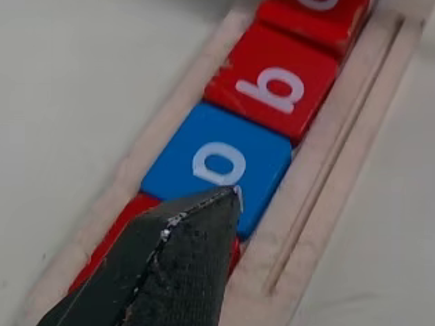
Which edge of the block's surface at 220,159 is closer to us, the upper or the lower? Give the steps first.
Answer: Normal (right, down, forward): (-0.05, -0.46, -0.89)
Result: Lower.
